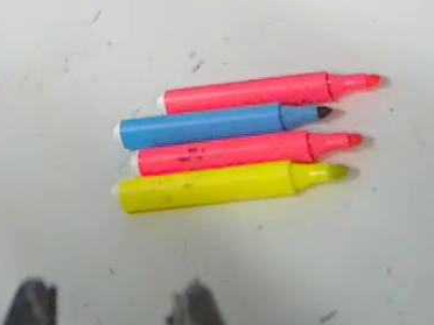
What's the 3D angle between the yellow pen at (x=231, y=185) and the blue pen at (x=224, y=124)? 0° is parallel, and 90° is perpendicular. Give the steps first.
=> Ends: left (x=119, y=198); right (x=347, y=171)
Axis, right to left (right, down, forward): [-0.95, 0.13, 0.29]
Other ends: right (x=332, y=111); left (x=118, y=136)
Other axis, left to right: [0.95, -0.10, -0.30]
Result: 2°
